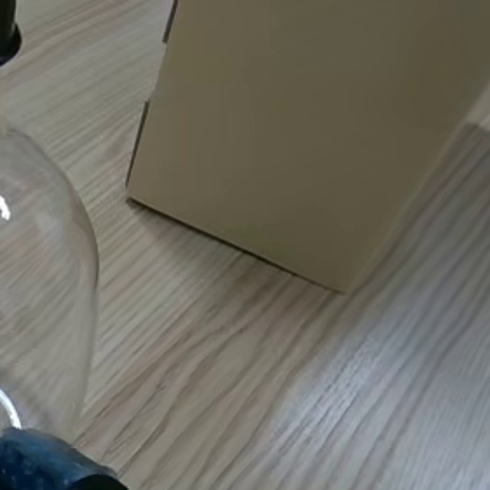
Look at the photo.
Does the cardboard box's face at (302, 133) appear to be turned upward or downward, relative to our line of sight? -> Down
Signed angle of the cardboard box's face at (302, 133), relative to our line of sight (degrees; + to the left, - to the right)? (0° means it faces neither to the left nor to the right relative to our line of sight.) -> 19
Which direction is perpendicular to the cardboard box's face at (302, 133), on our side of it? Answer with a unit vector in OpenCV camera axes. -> (-0.36, 0.42, -0.83)
